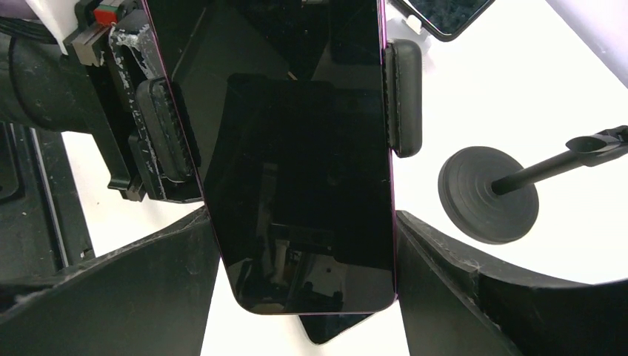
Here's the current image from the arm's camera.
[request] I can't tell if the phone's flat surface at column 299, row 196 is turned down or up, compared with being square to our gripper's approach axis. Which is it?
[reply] Up
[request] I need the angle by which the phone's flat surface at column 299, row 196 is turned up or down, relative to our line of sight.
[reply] 25 degrees down
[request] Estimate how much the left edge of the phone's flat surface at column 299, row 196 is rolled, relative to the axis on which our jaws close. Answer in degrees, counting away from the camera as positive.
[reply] 1
